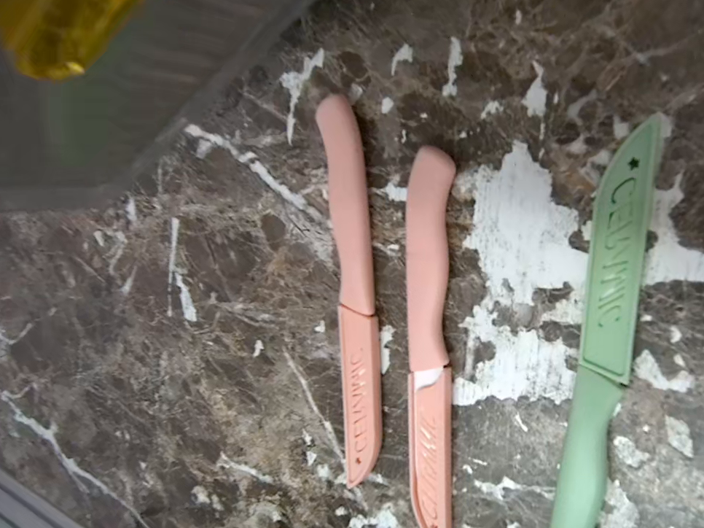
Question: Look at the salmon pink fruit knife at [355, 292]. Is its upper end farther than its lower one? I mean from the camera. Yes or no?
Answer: No.

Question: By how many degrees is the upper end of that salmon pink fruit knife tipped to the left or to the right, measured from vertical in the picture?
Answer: 4° left.

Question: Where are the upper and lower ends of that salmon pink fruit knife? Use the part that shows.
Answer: [342, 95] and [368, 483]

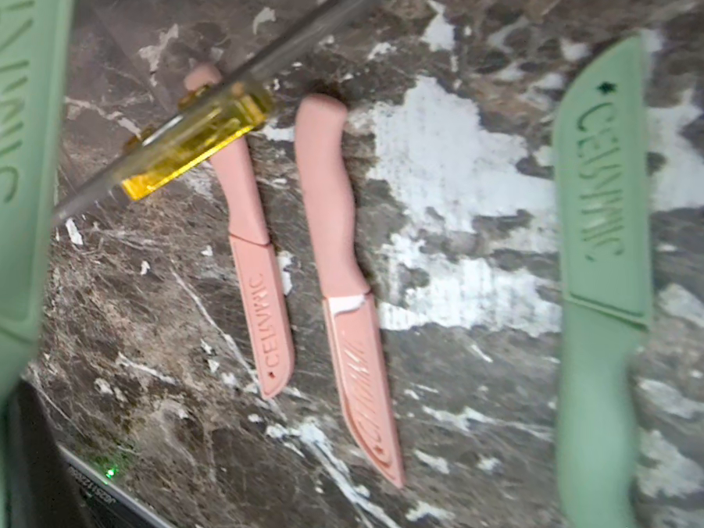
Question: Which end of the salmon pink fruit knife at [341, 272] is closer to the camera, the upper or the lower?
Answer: Upper.

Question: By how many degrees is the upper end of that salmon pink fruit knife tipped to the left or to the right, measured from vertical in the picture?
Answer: 11° left.

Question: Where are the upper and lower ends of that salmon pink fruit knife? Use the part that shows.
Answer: [305, 96] and [383, 484]

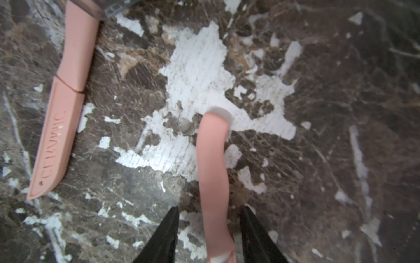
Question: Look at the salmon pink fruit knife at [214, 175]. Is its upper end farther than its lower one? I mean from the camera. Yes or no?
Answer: No.

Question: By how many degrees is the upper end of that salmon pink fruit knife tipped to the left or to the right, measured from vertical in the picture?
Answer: 1° left.

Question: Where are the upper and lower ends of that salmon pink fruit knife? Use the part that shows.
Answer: [212, 107] and [216, 262]

